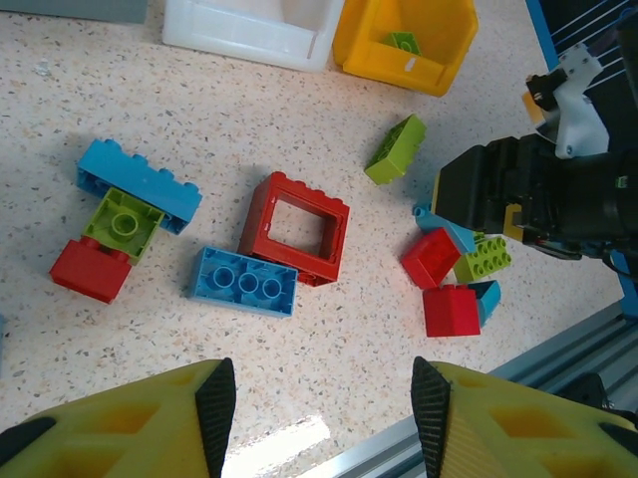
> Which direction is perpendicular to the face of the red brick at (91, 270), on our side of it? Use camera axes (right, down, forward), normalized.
[0.51, -0.23, -0.83]
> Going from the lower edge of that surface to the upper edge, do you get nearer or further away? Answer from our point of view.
Further away.
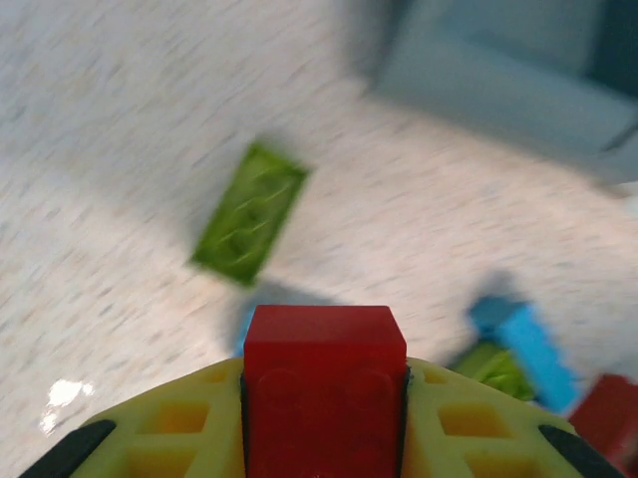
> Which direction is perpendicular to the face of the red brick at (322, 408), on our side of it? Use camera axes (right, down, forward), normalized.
[0.04, 0.05, -1.00]
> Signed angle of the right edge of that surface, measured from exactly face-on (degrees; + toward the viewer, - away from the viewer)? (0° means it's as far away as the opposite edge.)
-3
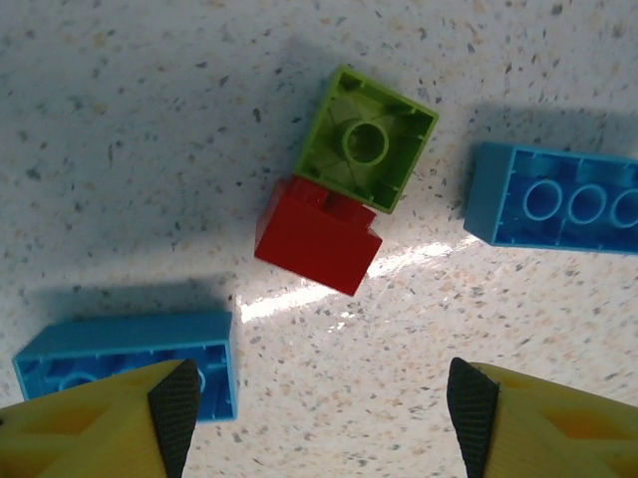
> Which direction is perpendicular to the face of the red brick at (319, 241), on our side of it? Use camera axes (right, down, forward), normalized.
[0.12, 0.26, -0.96]
